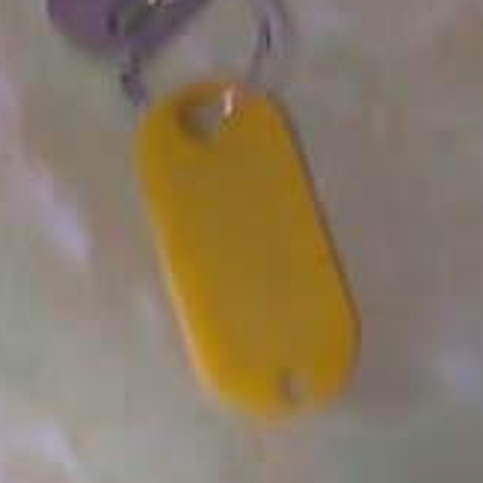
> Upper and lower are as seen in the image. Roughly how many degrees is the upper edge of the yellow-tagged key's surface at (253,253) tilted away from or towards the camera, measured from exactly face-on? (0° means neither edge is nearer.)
away by 14°
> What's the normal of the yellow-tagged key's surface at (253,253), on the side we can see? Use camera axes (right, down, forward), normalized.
x=-0.04, y=-0.25, z=-0.97
